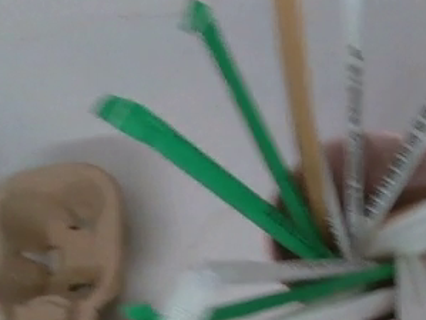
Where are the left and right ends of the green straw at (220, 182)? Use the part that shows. (104, 93) and (325, 262)
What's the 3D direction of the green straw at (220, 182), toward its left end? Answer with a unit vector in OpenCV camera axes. (-0.73, -0.55, -0.40)
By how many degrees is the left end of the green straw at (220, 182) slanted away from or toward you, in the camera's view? Toward by 27 degrees.
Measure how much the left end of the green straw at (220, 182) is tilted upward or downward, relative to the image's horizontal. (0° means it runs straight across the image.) Up by 37 degrees.
